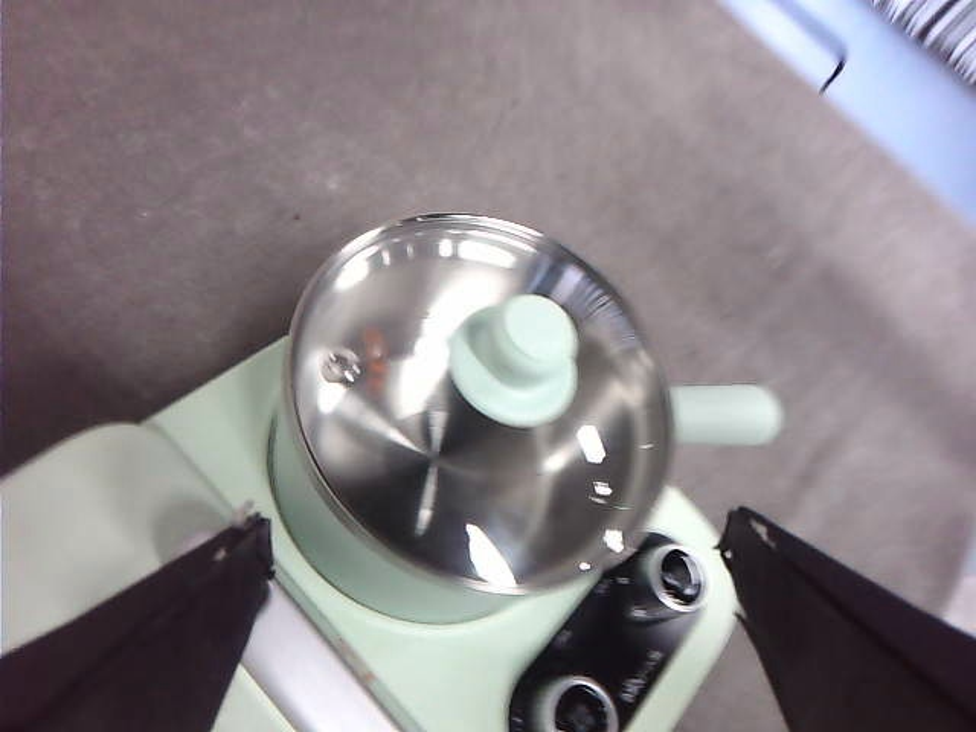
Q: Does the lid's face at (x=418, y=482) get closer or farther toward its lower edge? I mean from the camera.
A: Closer.
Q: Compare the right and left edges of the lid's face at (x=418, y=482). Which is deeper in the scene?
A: Right.
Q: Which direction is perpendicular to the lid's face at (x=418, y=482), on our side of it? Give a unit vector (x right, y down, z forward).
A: x=0.30, y=-0.48, z=-0.83
